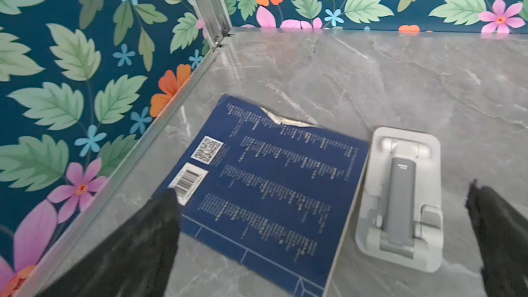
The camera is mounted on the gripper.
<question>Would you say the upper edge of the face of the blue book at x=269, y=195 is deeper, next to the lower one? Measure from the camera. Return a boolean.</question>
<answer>true</answer>
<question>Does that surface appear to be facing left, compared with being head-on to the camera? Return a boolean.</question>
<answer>true</answer>
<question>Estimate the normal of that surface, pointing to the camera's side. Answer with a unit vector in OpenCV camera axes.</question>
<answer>[-0.28, -0.56, -0.78]</answer>
